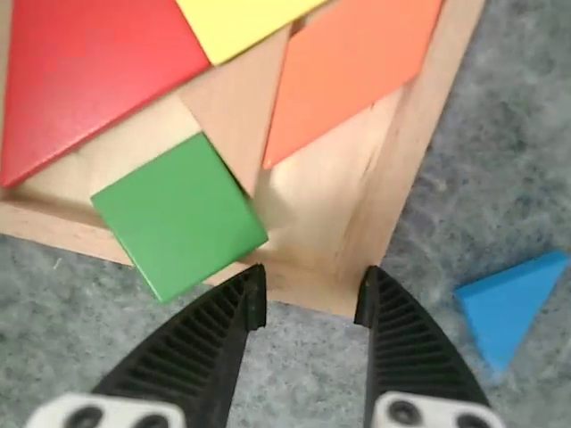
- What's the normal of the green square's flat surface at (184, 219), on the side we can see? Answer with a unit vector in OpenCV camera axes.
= x=0.05, y=0.16, z=-0.99
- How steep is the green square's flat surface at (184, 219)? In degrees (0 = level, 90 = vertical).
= 9°
